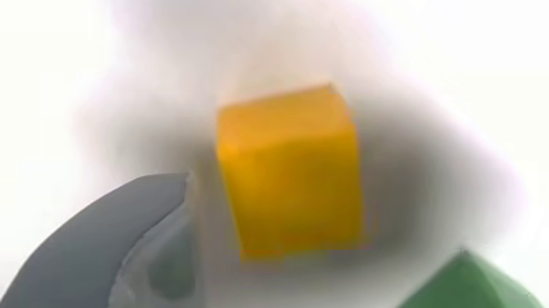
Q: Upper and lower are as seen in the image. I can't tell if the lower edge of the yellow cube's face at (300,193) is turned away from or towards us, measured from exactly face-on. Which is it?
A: away
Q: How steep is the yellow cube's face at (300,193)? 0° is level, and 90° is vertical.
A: 3°
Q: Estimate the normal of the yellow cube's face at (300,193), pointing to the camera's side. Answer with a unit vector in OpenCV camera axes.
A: [0.09, 0.36, -0.93]
